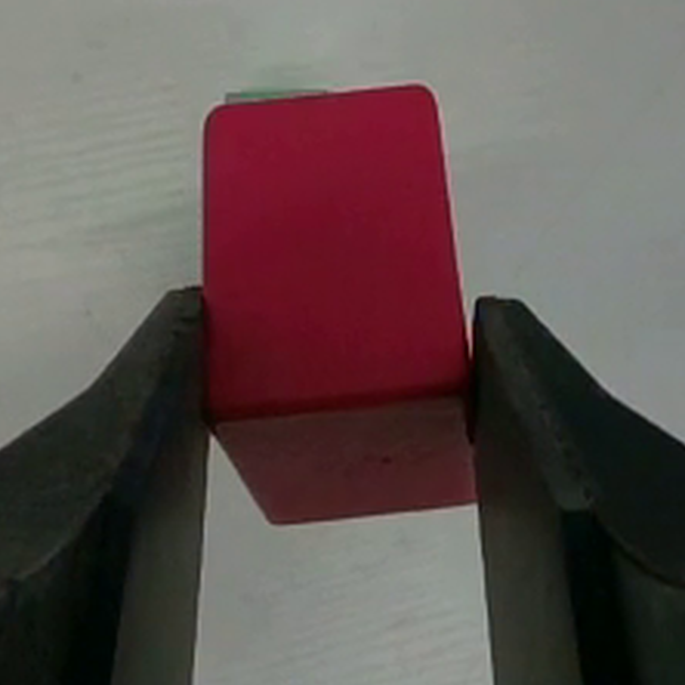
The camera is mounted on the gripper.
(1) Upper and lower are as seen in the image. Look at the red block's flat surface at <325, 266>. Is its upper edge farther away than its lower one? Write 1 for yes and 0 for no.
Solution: 1
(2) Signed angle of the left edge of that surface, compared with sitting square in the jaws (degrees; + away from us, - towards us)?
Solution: 1
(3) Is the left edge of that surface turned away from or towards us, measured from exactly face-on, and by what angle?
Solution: 3° away
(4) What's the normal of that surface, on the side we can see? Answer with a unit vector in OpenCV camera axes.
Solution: (-0.04, -0.37, -0.93)
